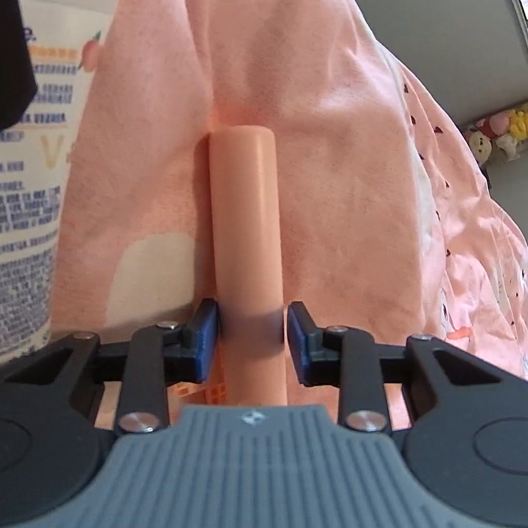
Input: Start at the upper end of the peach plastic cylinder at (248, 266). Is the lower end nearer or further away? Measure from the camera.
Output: Further away.
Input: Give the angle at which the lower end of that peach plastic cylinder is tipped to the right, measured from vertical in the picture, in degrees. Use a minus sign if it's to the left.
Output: 2
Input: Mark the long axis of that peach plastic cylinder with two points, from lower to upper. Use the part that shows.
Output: (253, 406) and (244, 125)
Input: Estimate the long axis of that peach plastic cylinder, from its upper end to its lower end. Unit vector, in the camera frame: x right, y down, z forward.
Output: (0.03, 0.98, 0.19)
